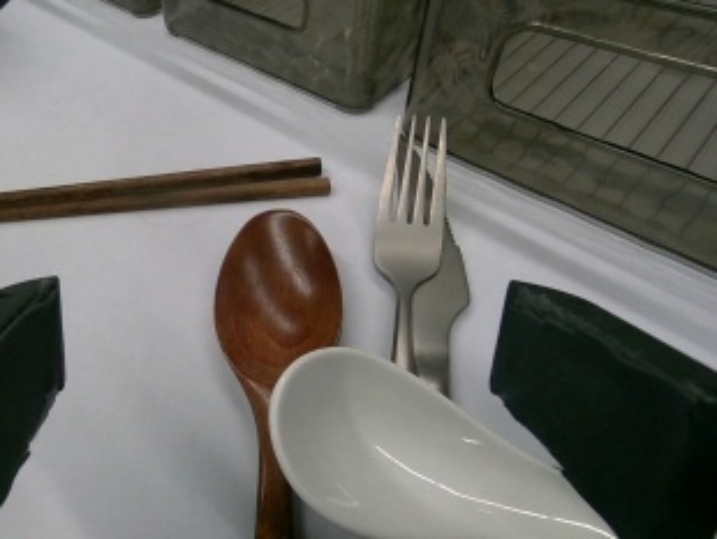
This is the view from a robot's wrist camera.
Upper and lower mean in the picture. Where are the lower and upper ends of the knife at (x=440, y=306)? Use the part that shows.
(x=422, y=388) and (x=458, y=224)
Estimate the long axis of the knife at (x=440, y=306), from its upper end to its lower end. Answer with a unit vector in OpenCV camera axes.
[-0.26, 0.71, -0.65]
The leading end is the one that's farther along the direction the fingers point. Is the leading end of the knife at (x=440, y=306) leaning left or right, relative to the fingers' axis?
Right.
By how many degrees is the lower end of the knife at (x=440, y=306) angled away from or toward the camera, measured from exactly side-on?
Toward the camera by 40 degrees.
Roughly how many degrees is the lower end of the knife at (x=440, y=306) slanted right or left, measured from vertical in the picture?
Left by 13 degrees.
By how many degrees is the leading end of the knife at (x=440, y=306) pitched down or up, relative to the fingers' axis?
Up by 34 degrees.
